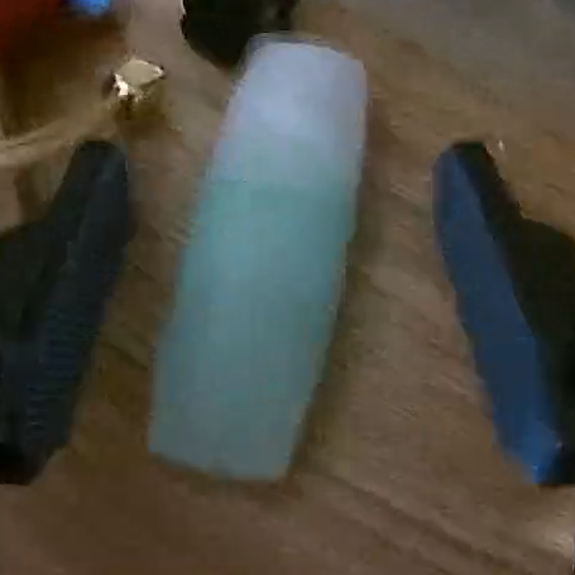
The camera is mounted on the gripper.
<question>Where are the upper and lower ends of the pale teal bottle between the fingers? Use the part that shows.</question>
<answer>[312, 42] and [213, 475]</answer>
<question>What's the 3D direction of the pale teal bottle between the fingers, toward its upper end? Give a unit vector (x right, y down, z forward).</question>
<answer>(0.20, -0.97, 0.15)</answer>
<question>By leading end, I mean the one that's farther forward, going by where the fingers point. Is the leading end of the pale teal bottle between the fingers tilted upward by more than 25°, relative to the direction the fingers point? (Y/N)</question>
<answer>Y</answer>
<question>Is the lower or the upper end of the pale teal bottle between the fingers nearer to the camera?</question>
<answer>the lower end</answer>
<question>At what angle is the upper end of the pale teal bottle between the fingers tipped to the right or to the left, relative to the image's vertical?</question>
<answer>13° to the right</answer>
